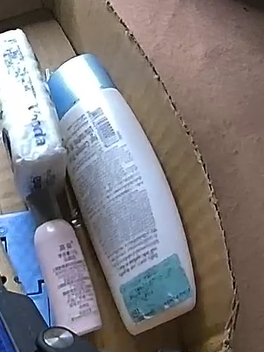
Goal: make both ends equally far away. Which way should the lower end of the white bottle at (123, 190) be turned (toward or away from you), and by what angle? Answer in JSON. {"turn": "away", "degrees": 21}
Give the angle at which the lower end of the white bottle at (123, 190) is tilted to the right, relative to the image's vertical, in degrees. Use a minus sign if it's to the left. 19
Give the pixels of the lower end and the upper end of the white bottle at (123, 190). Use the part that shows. (160, 326) and (68, 59)
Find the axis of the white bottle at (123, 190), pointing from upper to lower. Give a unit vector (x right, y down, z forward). x=0.36, y=0.87, z=-0.35
